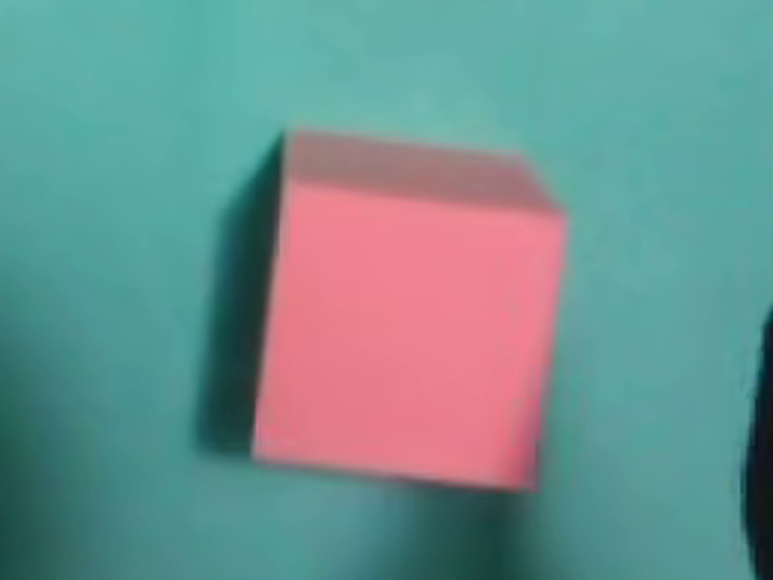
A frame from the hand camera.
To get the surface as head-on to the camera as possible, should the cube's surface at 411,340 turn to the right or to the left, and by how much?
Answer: turn it 5 degrees left
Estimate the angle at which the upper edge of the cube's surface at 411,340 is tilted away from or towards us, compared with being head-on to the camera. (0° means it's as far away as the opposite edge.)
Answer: 19 degrees towards
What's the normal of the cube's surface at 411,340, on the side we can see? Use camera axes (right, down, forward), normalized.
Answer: (0.07, 0.29, -0.95)
